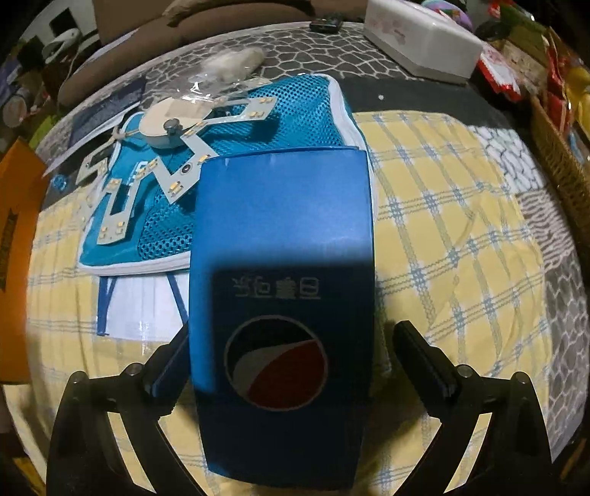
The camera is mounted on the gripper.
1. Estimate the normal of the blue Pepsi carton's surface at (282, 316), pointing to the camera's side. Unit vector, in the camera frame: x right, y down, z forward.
[-0.12, -0.21, -0.97]
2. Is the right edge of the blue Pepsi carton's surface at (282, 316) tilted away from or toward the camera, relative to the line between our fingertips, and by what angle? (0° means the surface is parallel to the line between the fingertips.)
Toward by 6°.
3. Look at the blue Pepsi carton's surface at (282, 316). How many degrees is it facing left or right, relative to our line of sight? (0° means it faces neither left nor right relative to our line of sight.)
Left by 10°.
